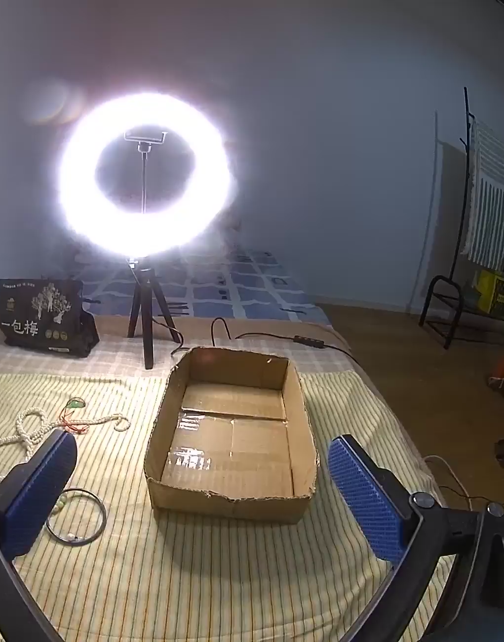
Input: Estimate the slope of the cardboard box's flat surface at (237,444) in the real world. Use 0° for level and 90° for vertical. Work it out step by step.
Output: Normal (right, down, forward): [0.11, -0.91, -0.40]
Up: [0.11, -0.90, -0.42]
Result: 1°.
